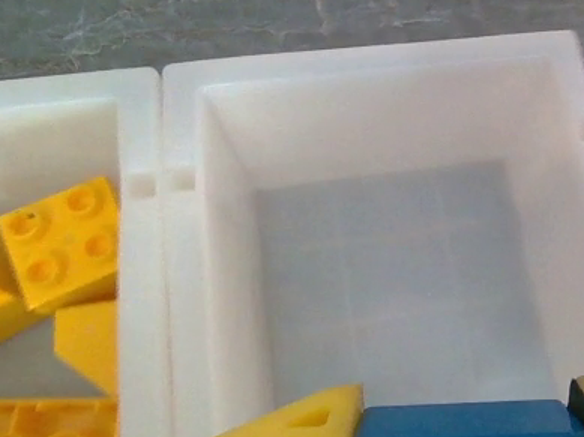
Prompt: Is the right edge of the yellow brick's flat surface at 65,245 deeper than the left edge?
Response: No

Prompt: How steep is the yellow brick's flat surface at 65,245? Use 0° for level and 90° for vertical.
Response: 3°

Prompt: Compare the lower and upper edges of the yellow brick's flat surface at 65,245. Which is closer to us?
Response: Lower

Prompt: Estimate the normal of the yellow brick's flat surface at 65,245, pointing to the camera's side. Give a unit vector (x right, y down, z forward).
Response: [-0.14, -0.27, -0.95]

